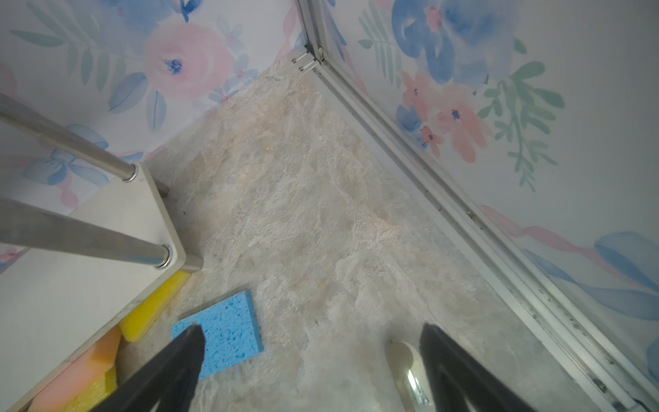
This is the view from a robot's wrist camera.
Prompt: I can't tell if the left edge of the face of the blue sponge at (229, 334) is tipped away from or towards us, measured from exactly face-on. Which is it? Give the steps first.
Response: Normal (right, down, forward): x=-0.18, y=-0.34, z=-0.92
Result: Away

